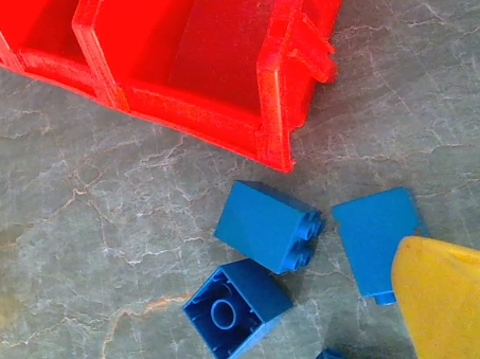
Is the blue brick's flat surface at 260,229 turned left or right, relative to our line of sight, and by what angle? Left by 23 degrees
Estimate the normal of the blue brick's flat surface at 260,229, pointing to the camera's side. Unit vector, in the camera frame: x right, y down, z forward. x=-0.44, y=-0.04, z=-0.90
